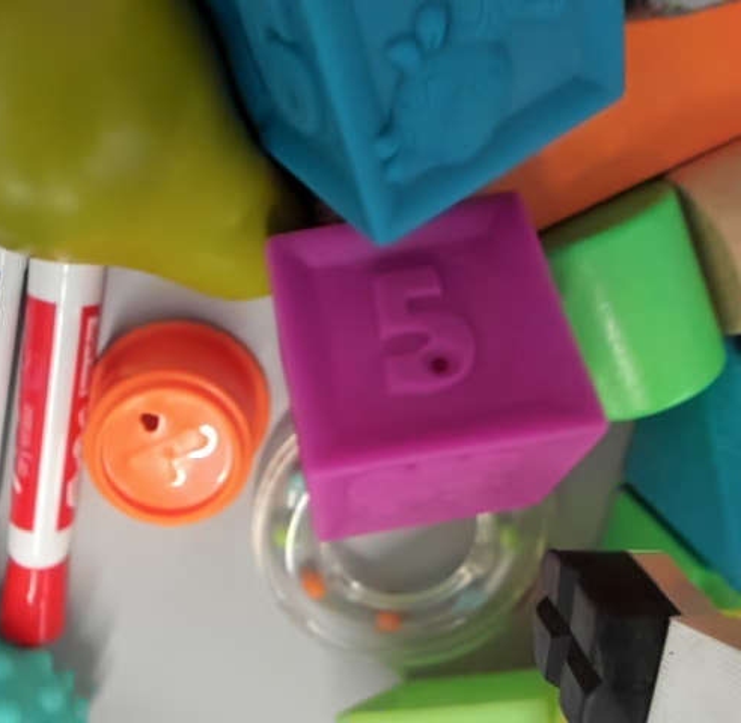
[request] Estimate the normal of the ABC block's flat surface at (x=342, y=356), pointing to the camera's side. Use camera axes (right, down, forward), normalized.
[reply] [0.06, -0.33, -0.94]
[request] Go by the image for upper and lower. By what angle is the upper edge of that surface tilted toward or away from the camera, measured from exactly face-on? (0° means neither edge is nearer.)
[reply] 20° away
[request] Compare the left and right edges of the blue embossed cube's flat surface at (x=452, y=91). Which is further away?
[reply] right
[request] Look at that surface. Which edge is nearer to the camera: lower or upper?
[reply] upper
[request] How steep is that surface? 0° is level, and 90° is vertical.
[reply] 23°
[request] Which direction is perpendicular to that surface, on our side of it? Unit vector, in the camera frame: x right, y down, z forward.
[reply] [0.50, 0.41, -0.77]
